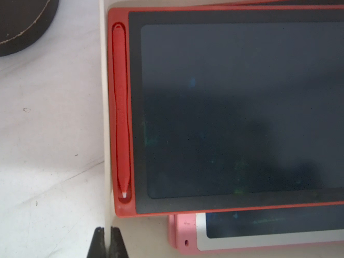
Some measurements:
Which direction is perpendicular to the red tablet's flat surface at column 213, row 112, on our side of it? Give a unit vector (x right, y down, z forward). (0.42, -0.02, -0.91)
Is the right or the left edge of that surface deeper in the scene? The right edge
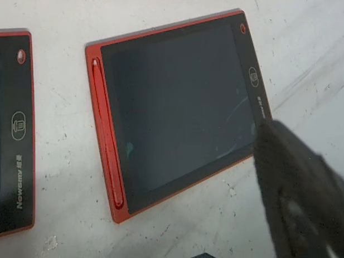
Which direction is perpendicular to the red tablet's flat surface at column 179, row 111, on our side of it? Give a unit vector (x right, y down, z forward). (0.64, 0.09, -0.77)
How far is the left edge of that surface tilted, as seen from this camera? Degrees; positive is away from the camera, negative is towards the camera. -41
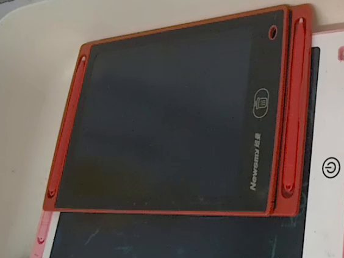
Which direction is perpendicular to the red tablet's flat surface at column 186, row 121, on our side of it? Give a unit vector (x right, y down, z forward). (-0.69, -0.25, -0.68)
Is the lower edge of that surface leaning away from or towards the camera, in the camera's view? Towards the camera
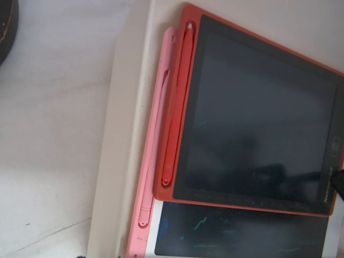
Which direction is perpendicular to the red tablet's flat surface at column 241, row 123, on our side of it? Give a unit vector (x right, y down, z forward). (0.60, -0.03, -0.80)
